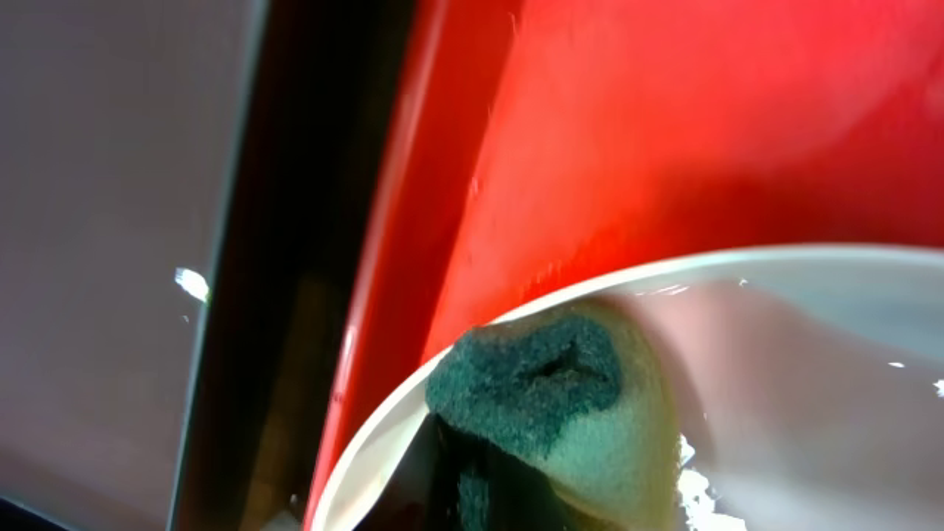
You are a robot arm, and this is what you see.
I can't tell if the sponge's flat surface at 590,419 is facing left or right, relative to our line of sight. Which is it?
right
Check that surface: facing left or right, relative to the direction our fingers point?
right
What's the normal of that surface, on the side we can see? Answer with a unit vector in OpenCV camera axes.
x=0.39, y=-0.06, z=-0.92
